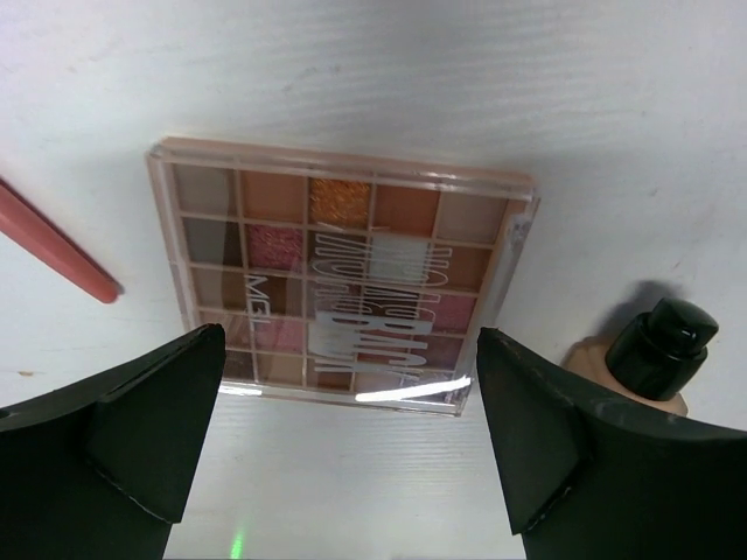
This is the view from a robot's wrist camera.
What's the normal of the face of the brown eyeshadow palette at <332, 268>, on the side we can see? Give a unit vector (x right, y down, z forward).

x=-0.04, y=0.61, z=-0.79

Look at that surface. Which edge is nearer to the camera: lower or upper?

Upper

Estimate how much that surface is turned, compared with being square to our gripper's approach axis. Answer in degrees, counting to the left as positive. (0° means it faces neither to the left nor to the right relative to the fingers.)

3

